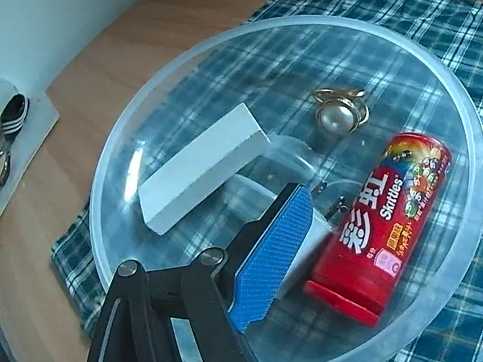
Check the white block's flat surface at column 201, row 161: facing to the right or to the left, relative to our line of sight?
to the left
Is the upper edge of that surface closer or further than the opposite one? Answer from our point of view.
further
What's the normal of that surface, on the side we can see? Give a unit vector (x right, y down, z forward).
[-0.51, -0.48, -0.71]
